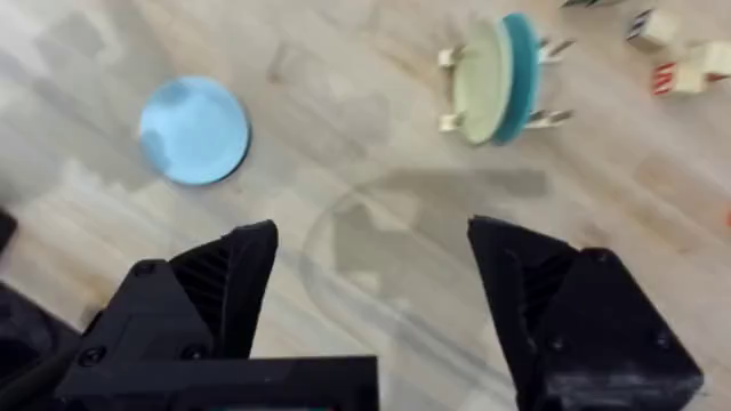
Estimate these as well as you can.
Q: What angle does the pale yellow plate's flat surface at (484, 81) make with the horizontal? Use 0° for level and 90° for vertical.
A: 85°
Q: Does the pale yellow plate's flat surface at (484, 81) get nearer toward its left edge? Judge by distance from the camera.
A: nope
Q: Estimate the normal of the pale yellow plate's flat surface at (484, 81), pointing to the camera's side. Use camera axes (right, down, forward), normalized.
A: (-1.00, 0.02, -0.06)
